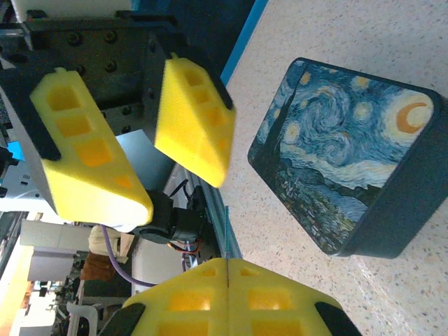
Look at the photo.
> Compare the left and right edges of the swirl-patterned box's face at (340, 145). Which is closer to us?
Right.
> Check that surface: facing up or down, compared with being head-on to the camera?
Up.
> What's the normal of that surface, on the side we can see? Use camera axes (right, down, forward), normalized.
[-0.87, -0.22, -0.45]
